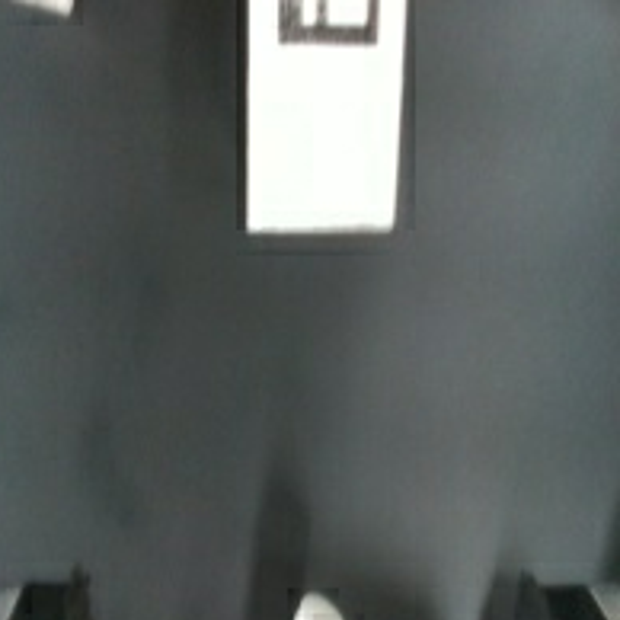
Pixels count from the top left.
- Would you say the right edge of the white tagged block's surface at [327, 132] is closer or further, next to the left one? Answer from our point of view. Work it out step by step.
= Normal (right, down, forward): x=0.12, y=0.23, z=-0.96
Result: Further
